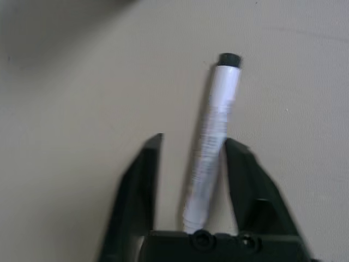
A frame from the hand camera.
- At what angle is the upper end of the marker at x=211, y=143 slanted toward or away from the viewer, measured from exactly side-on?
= 6 degrees toward
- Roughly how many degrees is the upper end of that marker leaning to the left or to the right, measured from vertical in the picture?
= 12 degrees right
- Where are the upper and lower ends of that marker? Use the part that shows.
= x=231, y=53 and x=191, y=234
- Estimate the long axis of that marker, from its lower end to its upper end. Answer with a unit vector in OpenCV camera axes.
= x=0.20, y=-0.98, z=-0.07
